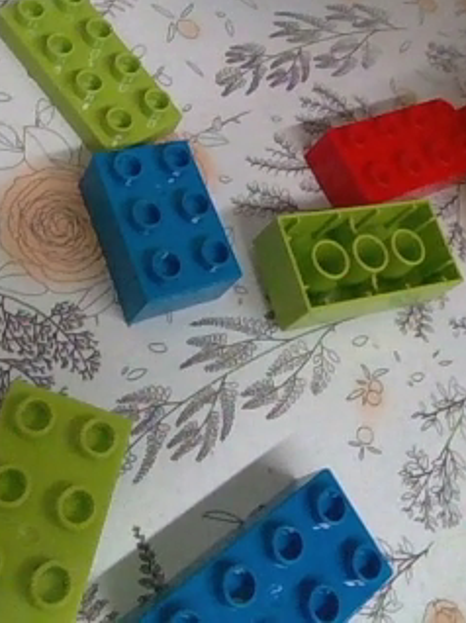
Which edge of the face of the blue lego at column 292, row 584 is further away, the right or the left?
the right edge
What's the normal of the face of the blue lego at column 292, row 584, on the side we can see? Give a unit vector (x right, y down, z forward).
(0.40, -0.34, -0.85)
